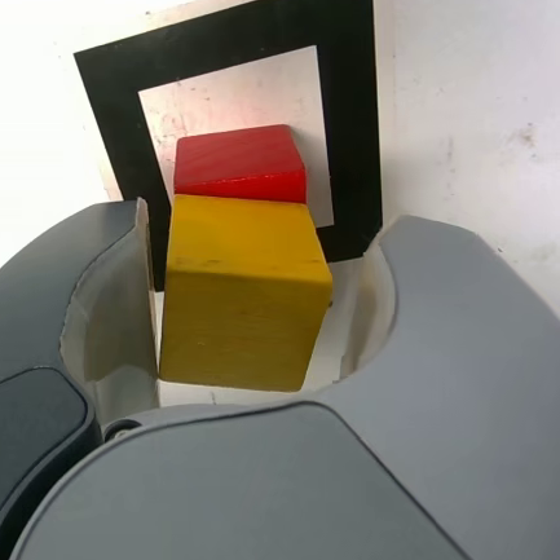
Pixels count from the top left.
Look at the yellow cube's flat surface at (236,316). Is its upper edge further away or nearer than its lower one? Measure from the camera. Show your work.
Normal (right, down, forward): x=0.10, y=0.53, z=-0.84
Result: nearer

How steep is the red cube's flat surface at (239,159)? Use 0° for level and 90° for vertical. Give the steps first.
Normal (right, down, forward): x=-0.03, y=-0.79, z=-0.61
Up: x=0.12, y=0.59, z=-0.80
Result: 89 degrees

